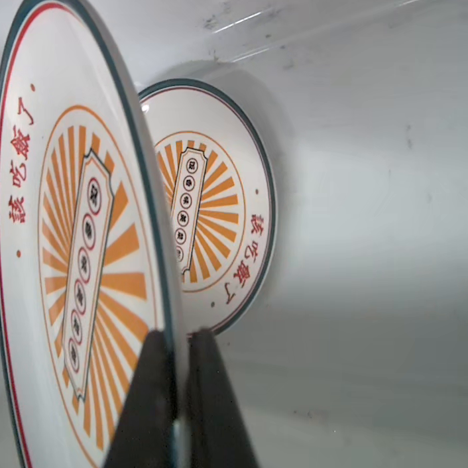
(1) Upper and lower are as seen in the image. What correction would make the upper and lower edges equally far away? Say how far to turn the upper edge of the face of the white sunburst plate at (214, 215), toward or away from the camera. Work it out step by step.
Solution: Normal (right, down, forward): [-0.57, 0.04, -0.82]
Result: 0°
